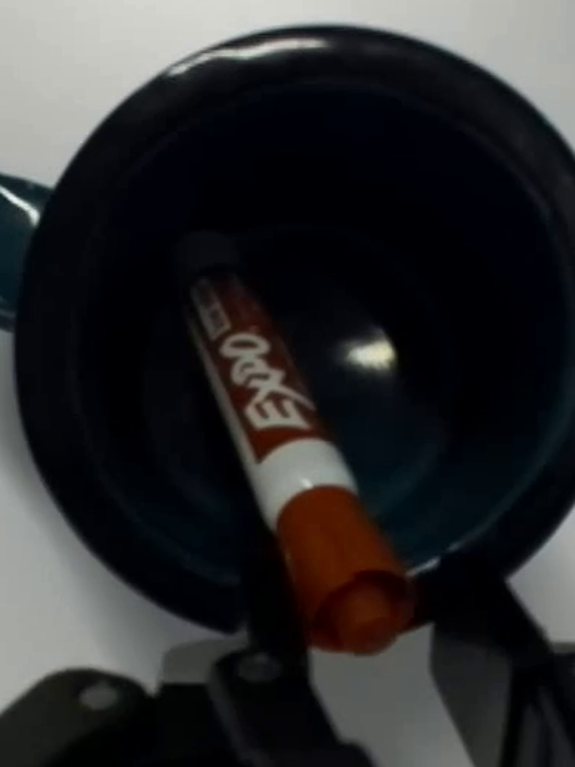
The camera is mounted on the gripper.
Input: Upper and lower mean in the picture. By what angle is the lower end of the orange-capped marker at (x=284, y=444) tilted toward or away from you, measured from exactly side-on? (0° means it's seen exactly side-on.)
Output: 51 degrees toward me
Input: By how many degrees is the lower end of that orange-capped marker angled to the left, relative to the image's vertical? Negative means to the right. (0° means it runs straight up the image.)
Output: -25
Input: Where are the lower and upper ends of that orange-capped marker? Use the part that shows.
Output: (x=379, y=651) and (x=188, y=237)
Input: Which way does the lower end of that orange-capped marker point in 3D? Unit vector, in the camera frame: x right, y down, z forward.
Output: (0.28, 0.56, -0.78)
